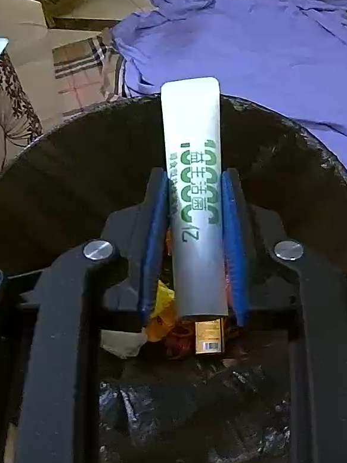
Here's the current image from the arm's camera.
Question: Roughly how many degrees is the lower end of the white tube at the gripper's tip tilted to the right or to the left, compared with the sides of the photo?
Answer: Right by 3°

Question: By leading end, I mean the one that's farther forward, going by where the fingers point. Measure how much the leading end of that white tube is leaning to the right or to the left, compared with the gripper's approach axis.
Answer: Left by 3°

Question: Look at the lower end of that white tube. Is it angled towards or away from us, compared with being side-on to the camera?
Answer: Towards

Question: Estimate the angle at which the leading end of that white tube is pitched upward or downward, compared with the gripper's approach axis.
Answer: Up by 36°

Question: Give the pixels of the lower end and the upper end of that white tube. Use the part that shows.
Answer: (203, 318) and (191, 78)

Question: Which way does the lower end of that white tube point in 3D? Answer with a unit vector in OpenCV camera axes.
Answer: x=0.02, y=0.95, z=-0.30

